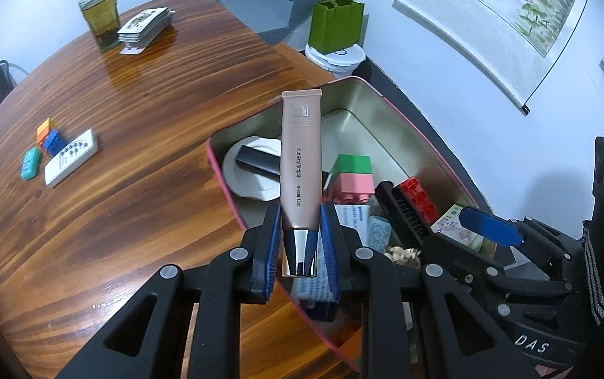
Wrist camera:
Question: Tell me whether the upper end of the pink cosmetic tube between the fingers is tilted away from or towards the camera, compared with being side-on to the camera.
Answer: away from the camera

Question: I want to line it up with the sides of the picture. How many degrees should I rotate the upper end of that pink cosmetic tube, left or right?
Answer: turn it 1 degree left

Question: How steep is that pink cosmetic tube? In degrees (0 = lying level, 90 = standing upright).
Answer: 0 degrees

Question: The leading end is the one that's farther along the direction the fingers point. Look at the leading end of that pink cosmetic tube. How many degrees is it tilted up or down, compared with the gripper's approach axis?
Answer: 43 degrees up

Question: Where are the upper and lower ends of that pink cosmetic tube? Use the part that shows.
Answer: <302, 88> and <299, 277>

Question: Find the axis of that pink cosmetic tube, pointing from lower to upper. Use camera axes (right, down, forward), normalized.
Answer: x=0.01, y=-0.93, z=0.38

